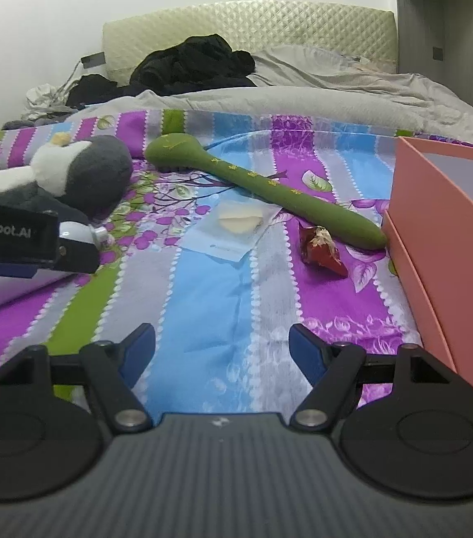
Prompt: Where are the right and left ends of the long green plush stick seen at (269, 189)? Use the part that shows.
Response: (383, 248) and (150, 138)

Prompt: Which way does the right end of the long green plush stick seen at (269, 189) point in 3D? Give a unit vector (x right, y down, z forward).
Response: (0.66, 0.50, -0.56)

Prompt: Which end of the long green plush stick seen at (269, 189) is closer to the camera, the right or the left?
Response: right

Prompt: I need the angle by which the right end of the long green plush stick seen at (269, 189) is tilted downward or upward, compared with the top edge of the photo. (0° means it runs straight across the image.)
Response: 25° down

